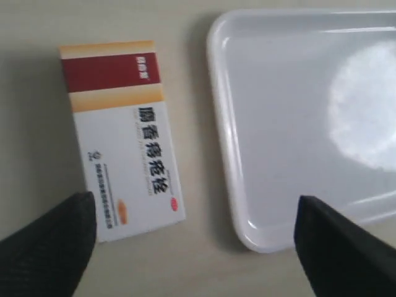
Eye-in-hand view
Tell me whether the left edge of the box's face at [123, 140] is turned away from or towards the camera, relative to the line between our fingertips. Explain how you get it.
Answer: Normal (right, down, forward): (0.30, 0.05, -0.95)
Line between the fingertips: (1.00, 0.00, 0.00)
Result: Towards the camera.
